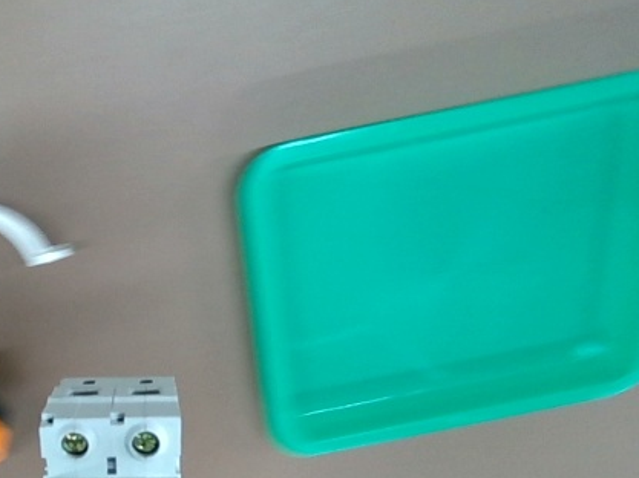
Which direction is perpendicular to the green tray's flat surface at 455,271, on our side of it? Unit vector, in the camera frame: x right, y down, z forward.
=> (0.31, 0.26, -0.91)
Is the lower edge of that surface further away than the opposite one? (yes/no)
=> Yes
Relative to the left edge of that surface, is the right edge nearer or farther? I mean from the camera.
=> Farther
